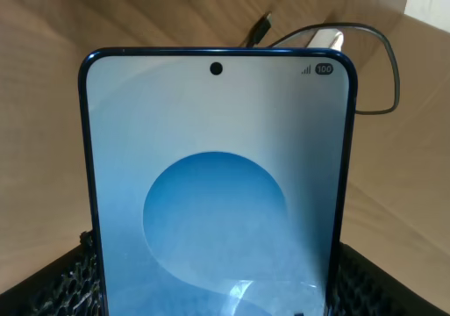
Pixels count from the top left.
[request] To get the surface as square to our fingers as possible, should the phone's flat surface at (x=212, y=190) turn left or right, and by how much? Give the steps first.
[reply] Normal (right, down, forward): x=0.03, y=0.23, z=-0.97
Fingers: x=-0.02, y=-0.44, z=0.90
Result: turn it left by 1°
